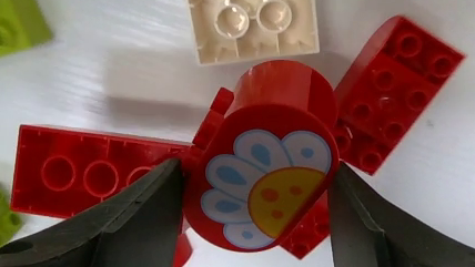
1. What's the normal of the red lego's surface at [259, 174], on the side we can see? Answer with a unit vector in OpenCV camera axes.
(-0.11, 0.54, -0.84)
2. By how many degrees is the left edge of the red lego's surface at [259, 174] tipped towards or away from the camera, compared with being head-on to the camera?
Away by 5°
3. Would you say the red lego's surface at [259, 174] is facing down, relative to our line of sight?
Yes
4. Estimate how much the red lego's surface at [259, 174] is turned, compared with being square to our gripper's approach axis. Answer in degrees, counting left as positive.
2
